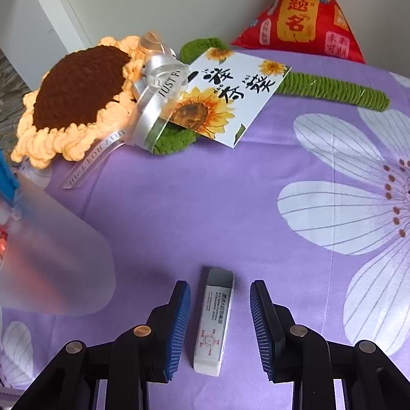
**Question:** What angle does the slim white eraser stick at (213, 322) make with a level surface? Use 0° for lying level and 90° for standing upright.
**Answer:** 0 deg

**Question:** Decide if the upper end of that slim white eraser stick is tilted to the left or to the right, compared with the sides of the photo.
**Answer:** to the right

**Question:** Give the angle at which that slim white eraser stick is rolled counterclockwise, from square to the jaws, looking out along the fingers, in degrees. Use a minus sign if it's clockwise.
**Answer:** -10

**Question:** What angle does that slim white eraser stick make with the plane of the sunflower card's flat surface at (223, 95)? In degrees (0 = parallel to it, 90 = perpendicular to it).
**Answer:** 7 deg

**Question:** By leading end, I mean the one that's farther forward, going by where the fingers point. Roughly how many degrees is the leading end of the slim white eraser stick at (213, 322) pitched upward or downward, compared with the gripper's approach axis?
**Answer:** 55 deg upward

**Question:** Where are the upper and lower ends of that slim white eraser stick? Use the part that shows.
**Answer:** (222, 268) and (205, 375)

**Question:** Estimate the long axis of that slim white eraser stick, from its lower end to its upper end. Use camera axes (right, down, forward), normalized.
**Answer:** (0.18, -0.89, 0.42)

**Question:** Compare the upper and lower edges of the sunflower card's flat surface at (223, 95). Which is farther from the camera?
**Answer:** the upper edge

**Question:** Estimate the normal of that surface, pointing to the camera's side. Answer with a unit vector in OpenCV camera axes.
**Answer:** (-0.16, -0.34, -0.93)

